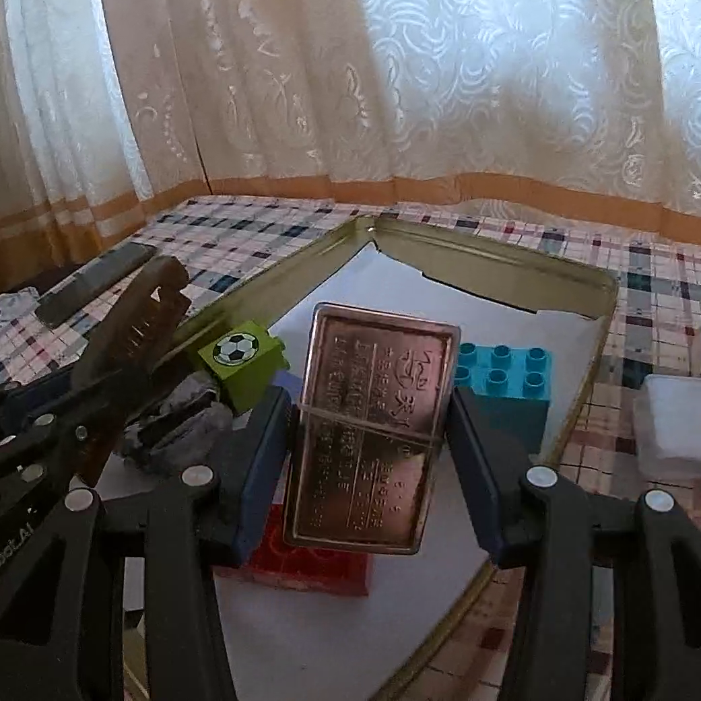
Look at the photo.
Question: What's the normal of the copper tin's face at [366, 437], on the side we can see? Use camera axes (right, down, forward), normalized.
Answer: [0.01, 0.01, -1.00]

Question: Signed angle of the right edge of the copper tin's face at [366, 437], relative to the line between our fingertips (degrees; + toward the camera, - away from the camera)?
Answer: -3

